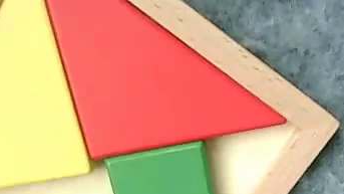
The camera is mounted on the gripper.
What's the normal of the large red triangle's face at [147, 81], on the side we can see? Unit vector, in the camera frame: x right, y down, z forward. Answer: [-0.14, 0.05, -0.99]
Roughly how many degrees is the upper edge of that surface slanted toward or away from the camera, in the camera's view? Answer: 1° toward
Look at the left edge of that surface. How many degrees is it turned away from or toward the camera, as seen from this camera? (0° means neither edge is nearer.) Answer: 11° away
